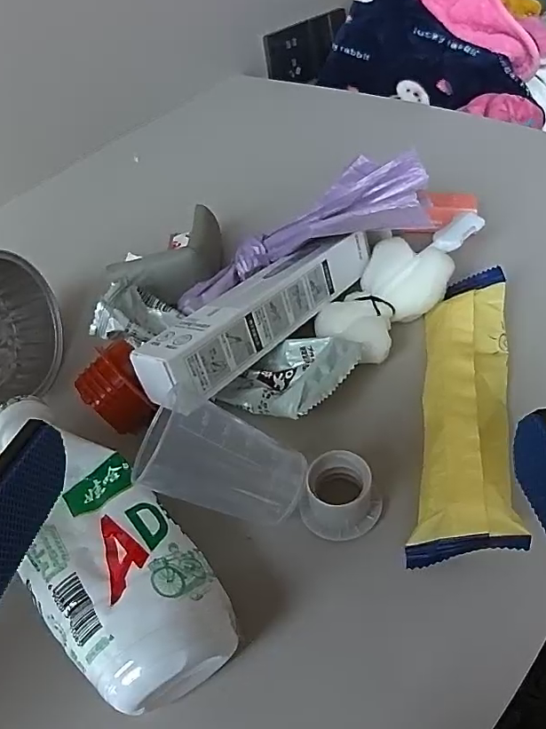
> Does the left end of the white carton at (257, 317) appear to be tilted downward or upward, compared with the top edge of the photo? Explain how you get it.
Ends: left (146, 394); right (367, 239)
Result: down
